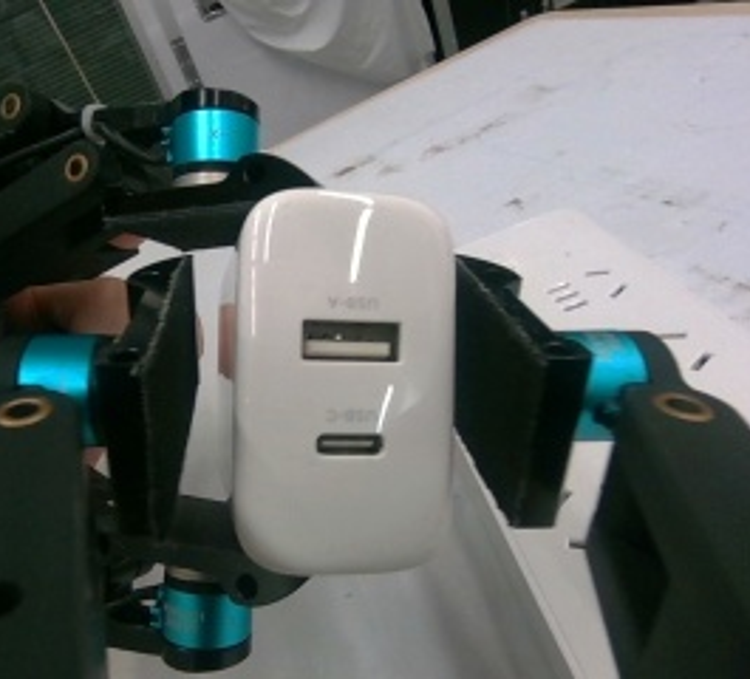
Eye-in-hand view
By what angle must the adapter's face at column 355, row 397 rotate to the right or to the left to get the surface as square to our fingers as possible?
turn it to the left by 9 degrees
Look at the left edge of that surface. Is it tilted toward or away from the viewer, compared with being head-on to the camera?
toward the viewer
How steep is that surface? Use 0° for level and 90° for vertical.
64 degrees
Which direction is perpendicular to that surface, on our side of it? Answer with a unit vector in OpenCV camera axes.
[0.33, 0.01, -0.94]
